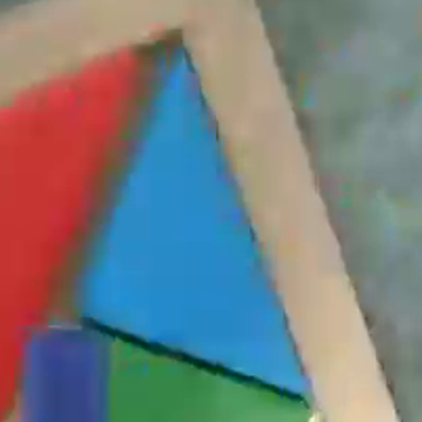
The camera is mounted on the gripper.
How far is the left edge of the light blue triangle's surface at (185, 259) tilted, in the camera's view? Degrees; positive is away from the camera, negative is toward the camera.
-3
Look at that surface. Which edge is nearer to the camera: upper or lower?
upper
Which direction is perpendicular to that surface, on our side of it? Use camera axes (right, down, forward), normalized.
[0.07, 0.18, -0.98]
